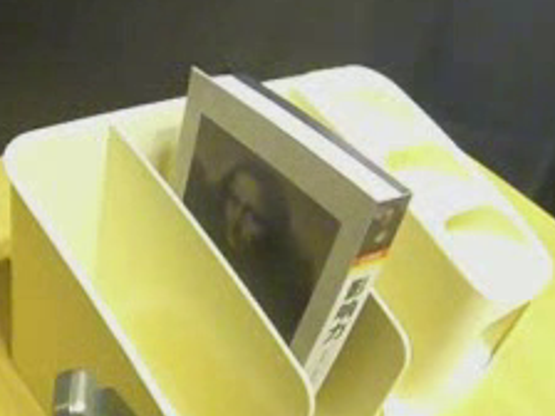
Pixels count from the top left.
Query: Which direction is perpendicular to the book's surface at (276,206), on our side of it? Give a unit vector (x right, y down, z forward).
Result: x=-0.73, y=0.20, z=-0.66
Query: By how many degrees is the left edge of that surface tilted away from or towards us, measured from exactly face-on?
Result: away by 48 deg
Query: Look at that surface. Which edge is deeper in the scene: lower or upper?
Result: lower
